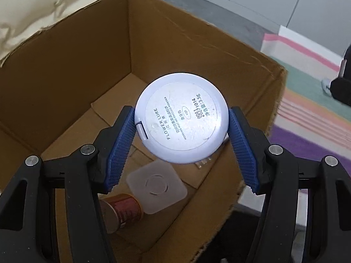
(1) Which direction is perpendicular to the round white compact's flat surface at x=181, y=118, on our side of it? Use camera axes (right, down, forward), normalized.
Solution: x=-0.01, y=-0.13, z=-0.99
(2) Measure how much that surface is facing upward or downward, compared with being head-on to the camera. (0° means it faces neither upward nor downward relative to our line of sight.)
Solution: up by 11°
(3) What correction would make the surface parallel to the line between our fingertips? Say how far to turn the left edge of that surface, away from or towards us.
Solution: 0°
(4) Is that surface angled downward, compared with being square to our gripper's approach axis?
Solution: no
